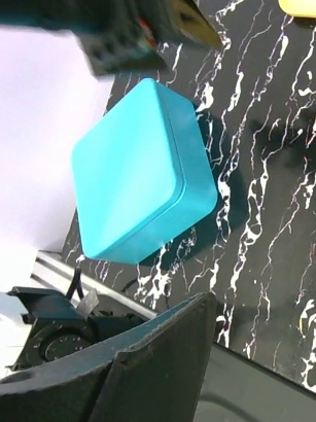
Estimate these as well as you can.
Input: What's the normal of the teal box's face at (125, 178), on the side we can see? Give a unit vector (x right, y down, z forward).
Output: (-0.78, -0.21, -0.59)
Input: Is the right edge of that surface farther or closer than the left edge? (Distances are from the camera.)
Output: Closer.
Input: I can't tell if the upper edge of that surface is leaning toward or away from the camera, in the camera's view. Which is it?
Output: Away.
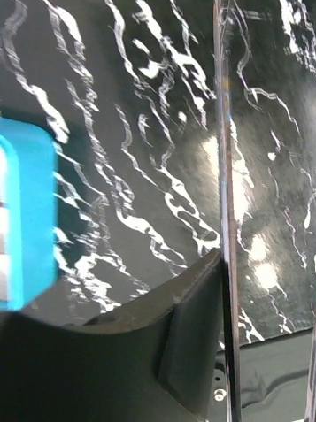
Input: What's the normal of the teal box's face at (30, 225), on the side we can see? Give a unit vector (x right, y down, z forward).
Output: (0.93, 0.24, -0.29)
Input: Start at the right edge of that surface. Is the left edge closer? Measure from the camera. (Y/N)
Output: Y
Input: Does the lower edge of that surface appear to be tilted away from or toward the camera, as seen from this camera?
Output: Away.
